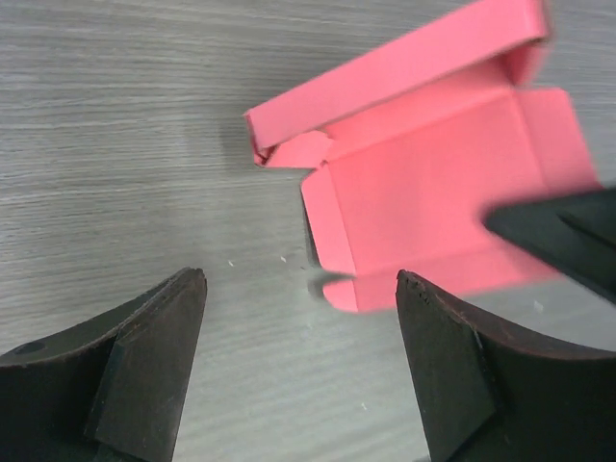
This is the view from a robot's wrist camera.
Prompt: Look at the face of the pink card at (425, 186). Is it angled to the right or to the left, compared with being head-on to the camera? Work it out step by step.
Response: Normal (right, down, forward): [-0.43, 0.06, -0.90]
Result: Left.

